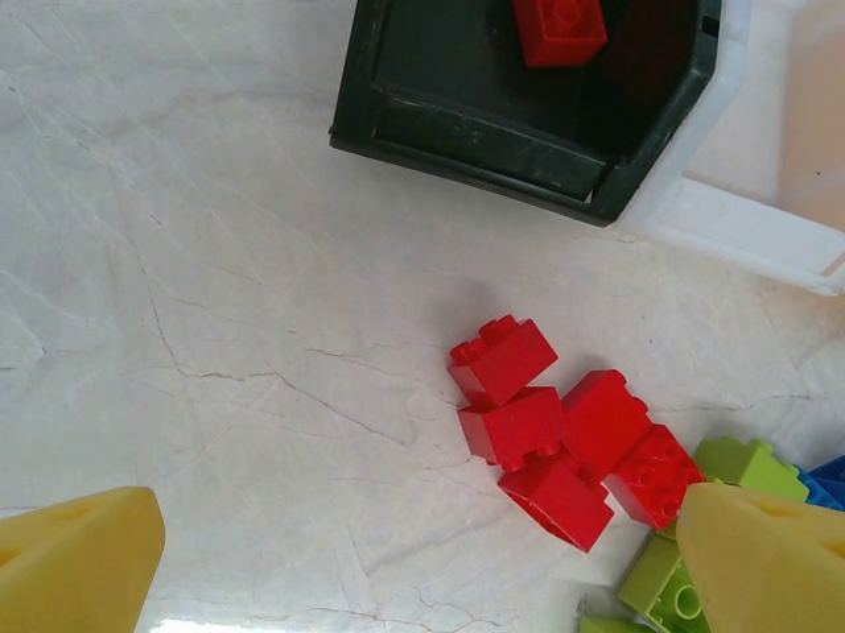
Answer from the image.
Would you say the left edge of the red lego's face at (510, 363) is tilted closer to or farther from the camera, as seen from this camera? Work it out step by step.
Normal (right, down, forward): [0.21, -0.15, -0.97]
Result: closer
